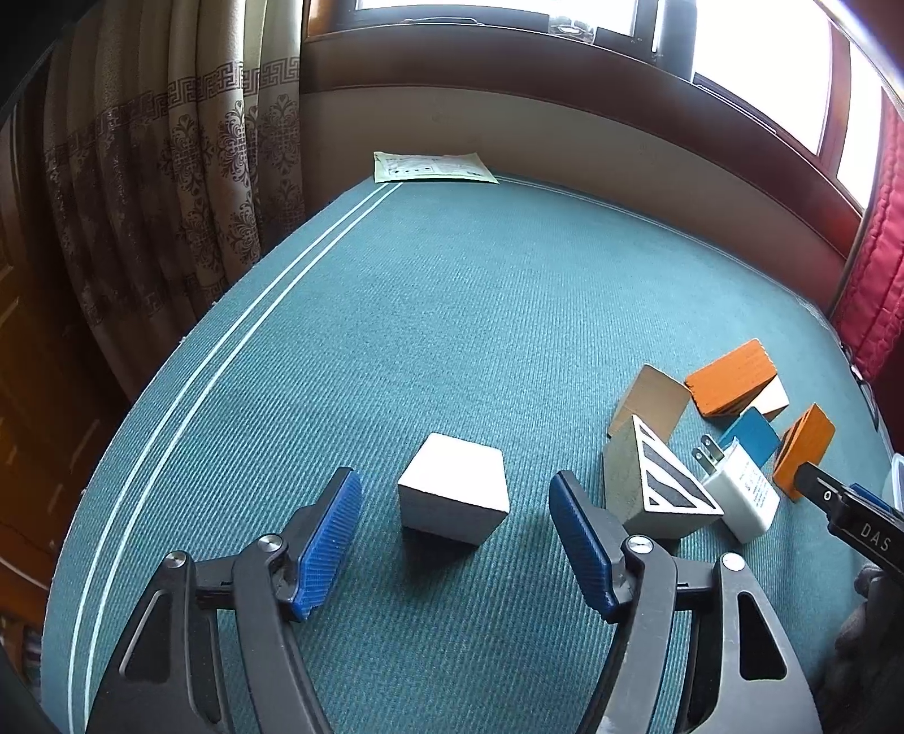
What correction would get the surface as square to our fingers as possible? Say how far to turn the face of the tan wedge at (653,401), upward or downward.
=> turn it down by 15°
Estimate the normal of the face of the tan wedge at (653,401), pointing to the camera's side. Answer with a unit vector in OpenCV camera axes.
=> x=-0.33, y=-0.04, z=-0.94
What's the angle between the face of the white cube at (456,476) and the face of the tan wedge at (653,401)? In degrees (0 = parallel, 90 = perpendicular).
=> 64°
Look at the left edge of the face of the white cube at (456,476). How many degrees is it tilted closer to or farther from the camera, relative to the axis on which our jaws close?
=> closer by 6°
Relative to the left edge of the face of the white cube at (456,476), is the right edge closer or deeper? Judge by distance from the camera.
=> deeper
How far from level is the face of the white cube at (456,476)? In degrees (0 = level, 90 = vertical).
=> 19°
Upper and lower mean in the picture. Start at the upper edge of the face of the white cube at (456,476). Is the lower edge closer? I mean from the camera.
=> yep
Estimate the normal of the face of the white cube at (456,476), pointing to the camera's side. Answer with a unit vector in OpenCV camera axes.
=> x=0.12, y=-0.87, z=-0.48
